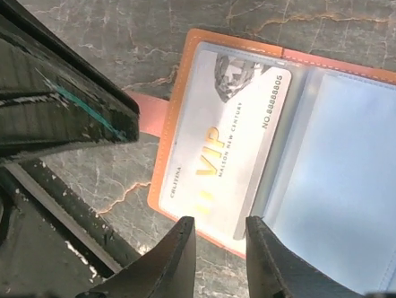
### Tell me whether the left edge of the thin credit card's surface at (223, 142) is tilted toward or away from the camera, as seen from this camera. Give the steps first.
Normal (right, down, forward): [-0.59, -0.01, -0.81]
Result: Away from the camera.

